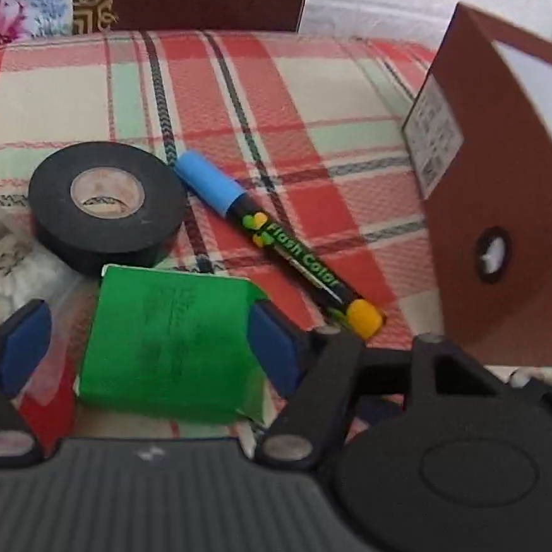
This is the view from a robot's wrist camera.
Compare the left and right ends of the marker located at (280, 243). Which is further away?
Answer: The left end.
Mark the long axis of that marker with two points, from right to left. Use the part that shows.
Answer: (376, 332) and (180, 155)
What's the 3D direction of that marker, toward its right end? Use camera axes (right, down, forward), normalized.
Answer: x=0.72, y=0.67, z=-0.19
